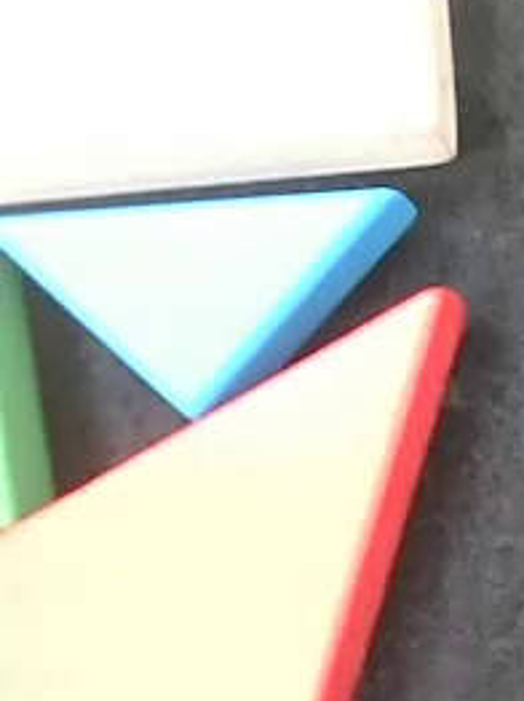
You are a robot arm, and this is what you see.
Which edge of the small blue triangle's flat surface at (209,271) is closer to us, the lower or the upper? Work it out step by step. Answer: Normal (right, down, forward): (-0.45, -0.23, -0.86)
Result: The lower edge
